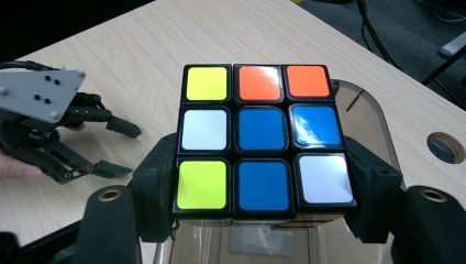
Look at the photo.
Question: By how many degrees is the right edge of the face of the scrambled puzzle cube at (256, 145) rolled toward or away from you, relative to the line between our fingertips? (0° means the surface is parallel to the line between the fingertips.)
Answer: 0 deg

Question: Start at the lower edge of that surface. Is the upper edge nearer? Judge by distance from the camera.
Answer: no

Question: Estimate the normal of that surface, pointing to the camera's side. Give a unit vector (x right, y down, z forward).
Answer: (0.01, -0.42, -0.91)

